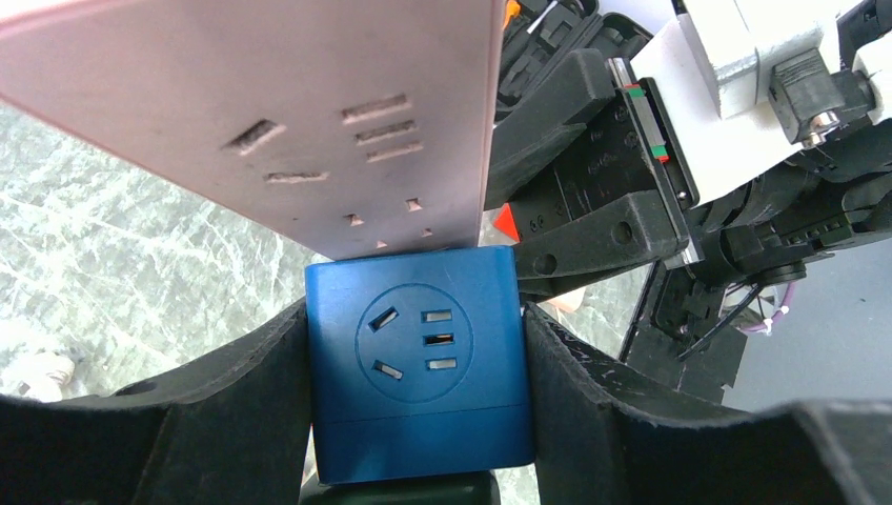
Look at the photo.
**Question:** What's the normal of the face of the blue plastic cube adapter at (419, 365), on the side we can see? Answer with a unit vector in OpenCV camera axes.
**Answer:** [-0.01, -0.21, -0.98]

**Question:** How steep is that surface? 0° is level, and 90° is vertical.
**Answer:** 14 degrees

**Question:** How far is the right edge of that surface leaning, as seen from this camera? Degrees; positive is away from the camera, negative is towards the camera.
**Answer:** -4

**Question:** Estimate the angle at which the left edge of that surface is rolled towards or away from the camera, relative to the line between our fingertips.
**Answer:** Away by 1 degree

